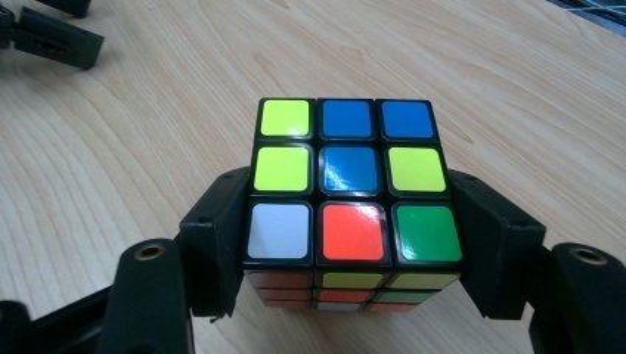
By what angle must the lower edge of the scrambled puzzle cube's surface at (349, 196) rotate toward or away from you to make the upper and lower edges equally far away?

turn it away from me by 26°

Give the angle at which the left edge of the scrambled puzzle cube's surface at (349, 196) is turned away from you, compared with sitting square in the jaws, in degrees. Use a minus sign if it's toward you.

-2

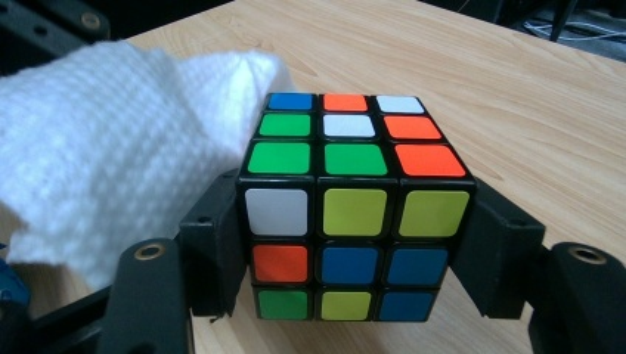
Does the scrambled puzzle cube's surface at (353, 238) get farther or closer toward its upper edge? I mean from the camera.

closer

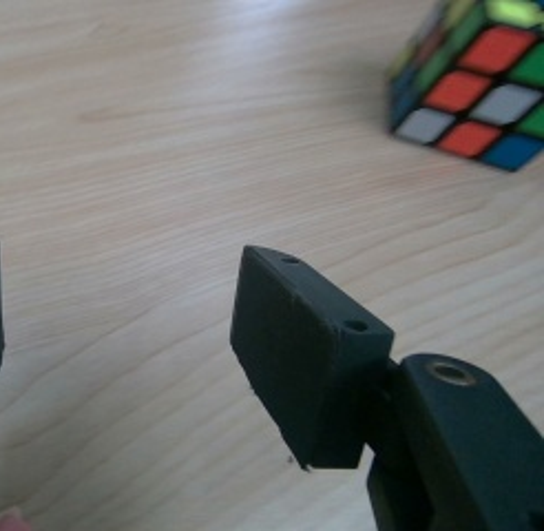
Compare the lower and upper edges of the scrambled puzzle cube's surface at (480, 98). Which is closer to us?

upper

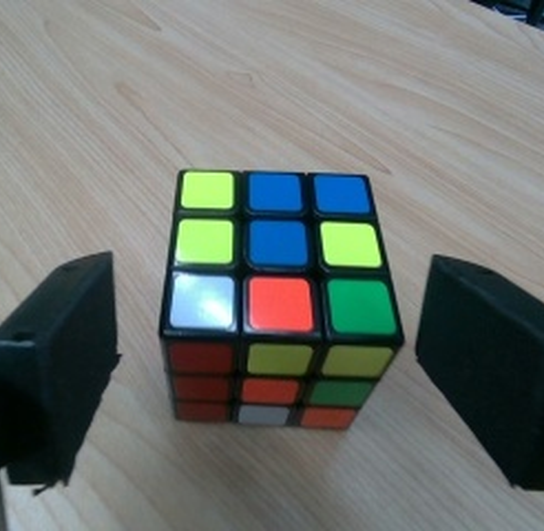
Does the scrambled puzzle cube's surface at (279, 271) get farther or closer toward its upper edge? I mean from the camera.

farther

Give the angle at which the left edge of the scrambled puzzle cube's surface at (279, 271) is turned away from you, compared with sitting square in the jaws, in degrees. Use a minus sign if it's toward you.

0

